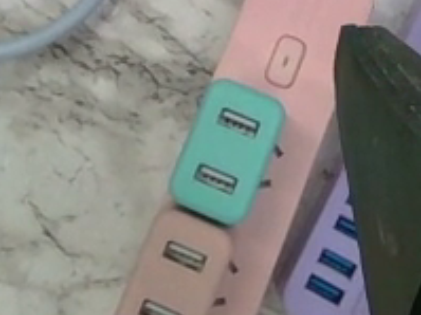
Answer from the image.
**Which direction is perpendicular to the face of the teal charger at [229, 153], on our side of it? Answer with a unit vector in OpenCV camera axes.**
x=-0.04, y=0.02, z=-1.00

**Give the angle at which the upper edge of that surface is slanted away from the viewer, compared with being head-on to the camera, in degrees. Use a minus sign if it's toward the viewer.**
-1

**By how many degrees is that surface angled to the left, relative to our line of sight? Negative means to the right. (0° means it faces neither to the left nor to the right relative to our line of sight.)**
1

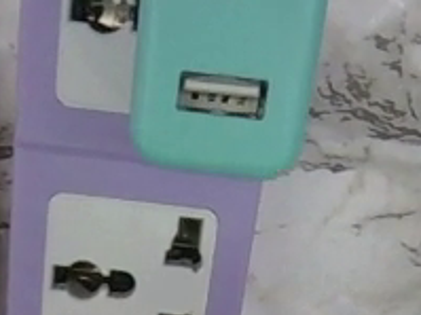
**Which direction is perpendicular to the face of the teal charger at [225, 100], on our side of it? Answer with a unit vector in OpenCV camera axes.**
x=0.05, y=0.16, z=-0.99

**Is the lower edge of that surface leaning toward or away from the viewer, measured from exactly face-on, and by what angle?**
6° away from the viewer

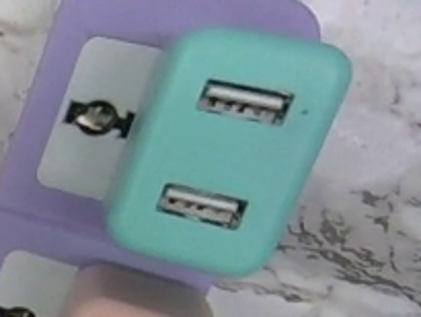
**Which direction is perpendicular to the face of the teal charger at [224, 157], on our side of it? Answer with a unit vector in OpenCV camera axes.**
x=0.10, y=0.06, z=-0.99

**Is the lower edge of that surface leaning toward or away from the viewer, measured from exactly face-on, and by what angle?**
4° away from the viewer

